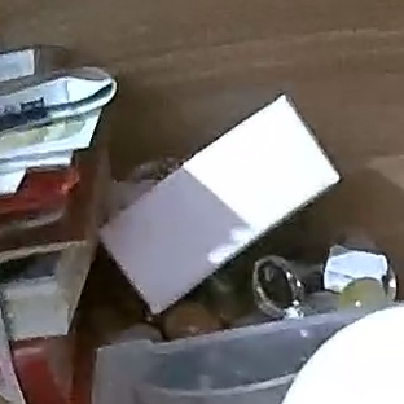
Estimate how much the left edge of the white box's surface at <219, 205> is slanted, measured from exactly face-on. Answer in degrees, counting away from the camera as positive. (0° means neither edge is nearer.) 1
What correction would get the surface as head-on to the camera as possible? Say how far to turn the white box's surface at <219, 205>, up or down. Turn it 6° up.
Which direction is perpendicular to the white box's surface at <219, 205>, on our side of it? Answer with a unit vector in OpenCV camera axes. x=-0.05, y=0.10, z=-0.99
